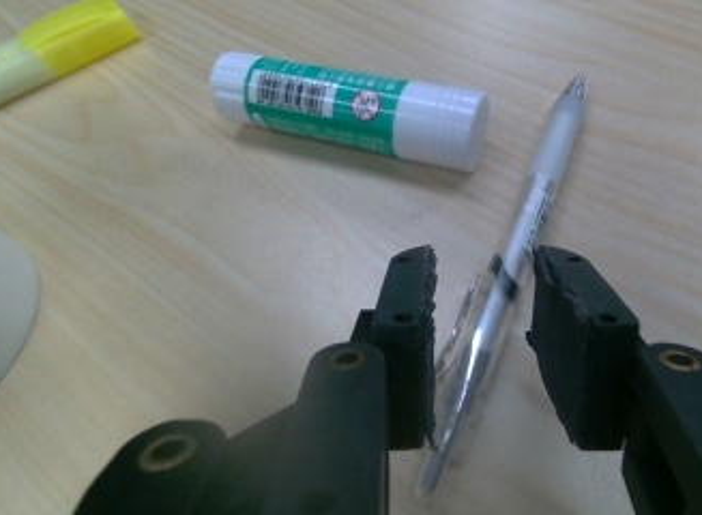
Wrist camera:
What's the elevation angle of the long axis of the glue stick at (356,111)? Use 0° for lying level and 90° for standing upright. 0°.
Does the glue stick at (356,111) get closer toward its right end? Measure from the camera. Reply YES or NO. YES
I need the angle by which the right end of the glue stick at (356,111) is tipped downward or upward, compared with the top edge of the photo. 11° downward.
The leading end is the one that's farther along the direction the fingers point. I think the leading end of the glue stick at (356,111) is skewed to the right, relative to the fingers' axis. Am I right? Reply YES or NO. NO
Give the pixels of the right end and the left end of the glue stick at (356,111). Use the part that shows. (484,137) and (211,82)
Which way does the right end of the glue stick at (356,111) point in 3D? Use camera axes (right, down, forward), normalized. [0.88, 0.25, -0.40]
